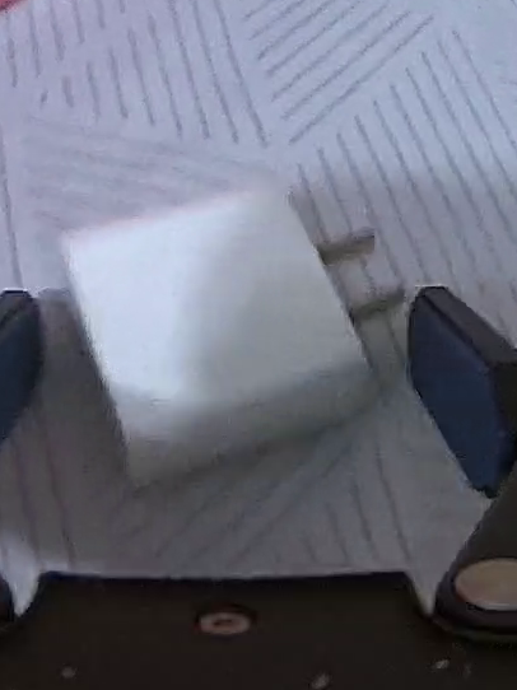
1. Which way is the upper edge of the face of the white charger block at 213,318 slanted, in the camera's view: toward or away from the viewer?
away from the viewer
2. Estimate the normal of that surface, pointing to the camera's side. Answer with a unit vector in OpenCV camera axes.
(0.04, -0.32, -0.95)
